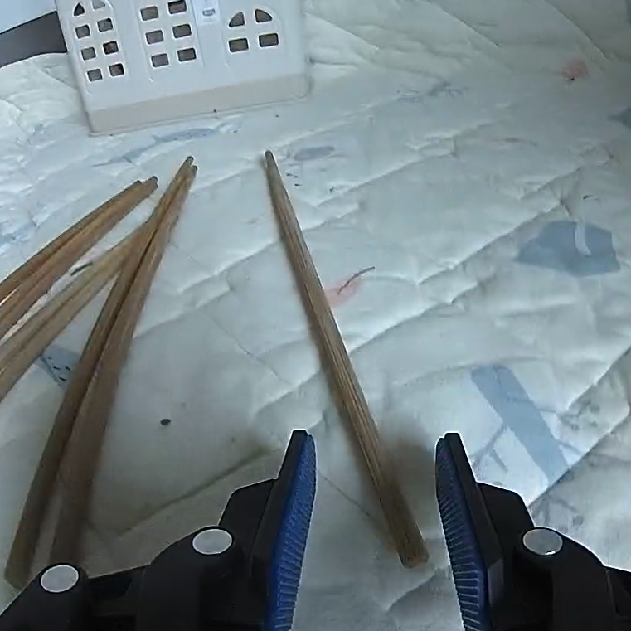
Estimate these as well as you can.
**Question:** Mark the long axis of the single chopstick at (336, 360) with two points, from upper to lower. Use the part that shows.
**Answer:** (263, 152) and (415, 566)

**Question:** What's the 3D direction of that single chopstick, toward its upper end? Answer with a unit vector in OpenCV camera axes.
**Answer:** (-0.23, -0.65, 0.72)

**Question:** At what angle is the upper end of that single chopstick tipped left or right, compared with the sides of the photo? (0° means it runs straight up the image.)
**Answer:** left by 20°

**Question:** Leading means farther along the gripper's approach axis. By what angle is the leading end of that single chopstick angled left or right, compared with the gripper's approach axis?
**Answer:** left by 20°

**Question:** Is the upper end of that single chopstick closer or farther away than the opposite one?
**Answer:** farther away

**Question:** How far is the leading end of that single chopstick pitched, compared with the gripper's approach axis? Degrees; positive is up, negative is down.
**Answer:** 29

